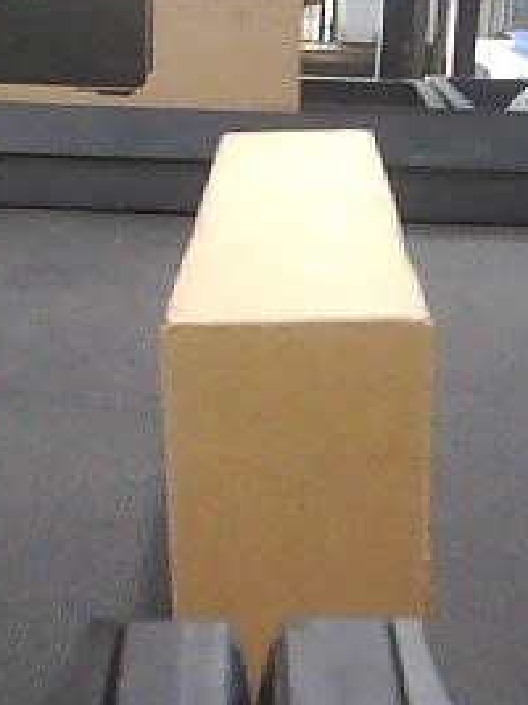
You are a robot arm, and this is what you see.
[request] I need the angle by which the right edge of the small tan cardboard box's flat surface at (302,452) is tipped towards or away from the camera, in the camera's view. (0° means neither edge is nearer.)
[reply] 1 degree away from the camera
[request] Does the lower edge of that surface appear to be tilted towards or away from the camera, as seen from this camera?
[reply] away from the camera
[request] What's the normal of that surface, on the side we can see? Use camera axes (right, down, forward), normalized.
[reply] (-0.01, 0.38, -0.93)
